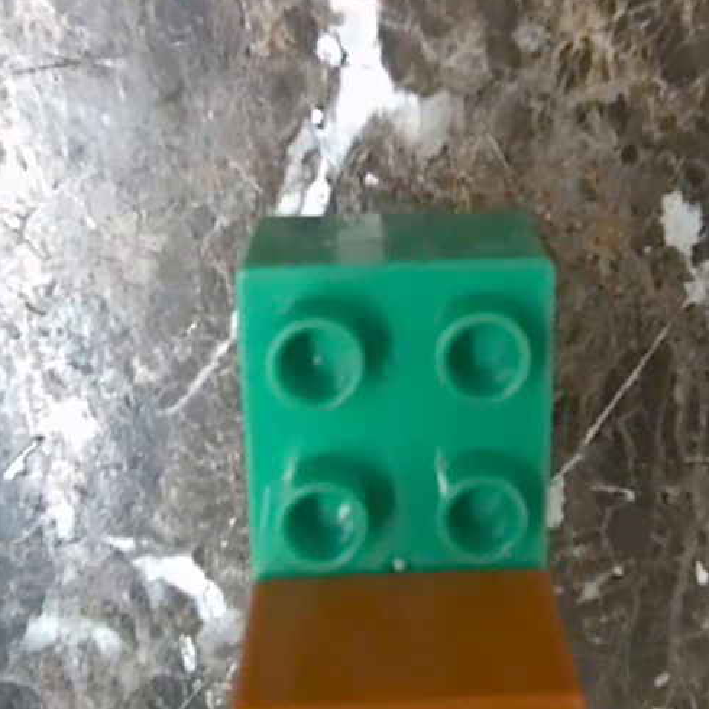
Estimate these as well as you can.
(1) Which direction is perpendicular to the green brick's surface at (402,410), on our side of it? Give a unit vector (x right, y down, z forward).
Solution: (0.01, 0.31, -0.95)
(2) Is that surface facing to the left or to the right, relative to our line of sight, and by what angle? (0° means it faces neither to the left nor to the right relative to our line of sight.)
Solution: 4° right.
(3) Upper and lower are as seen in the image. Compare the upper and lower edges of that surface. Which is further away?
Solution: Lower.
